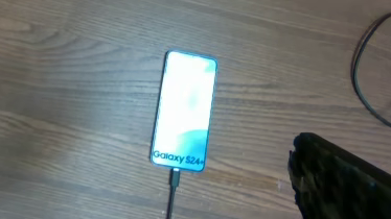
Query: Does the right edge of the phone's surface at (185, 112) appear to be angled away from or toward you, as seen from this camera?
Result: away from me
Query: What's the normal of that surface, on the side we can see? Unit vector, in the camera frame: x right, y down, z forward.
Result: (0.33, 0.02, -0.94)
